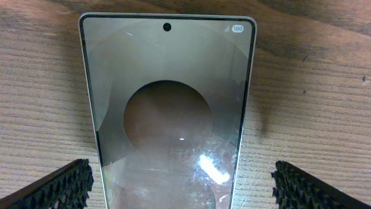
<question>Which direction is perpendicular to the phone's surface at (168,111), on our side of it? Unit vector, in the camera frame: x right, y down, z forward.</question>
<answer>x=0.02, y=0.34, z=-0.94</answer>
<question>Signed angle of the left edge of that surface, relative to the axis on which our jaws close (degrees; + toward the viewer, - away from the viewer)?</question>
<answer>2</answer>
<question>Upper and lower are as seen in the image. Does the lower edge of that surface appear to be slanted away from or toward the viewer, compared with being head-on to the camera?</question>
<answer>away from the viewer</answer>
